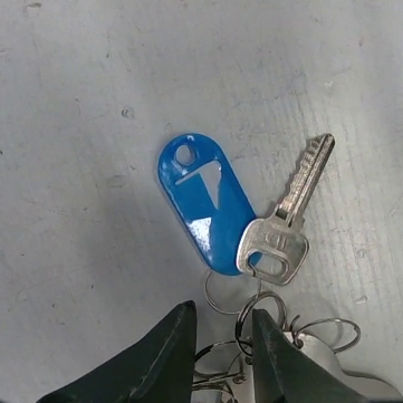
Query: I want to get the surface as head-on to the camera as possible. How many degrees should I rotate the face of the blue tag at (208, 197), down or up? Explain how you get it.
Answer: Normal (right, down, forward): x=0.04, y=0.07, z=-1.00
Result: turn it 4° up
